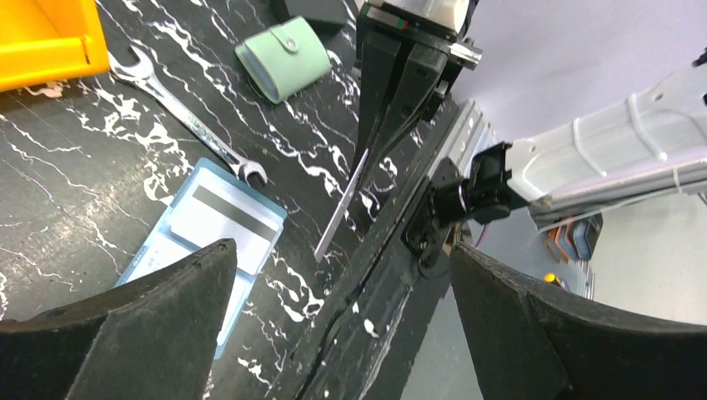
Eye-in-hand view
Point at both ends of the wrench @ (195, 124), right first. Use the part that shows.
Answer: (262, 186) and (112, 48)
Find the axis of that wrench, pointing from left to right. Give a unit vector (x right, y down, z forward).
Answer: x=0.66, y=0.67, z=0.35
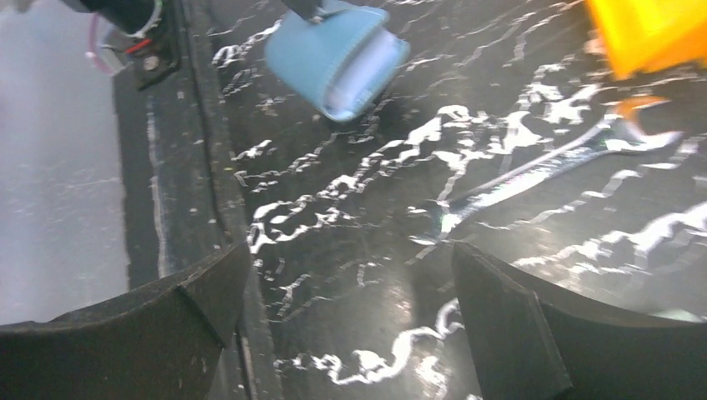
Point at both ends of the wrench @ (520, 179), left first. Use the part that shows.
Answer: (407, 234) and (672, 107)
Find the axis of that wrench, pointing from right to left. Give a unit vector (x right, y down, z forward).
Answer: x=-0.86, y=0.45, z=0.24
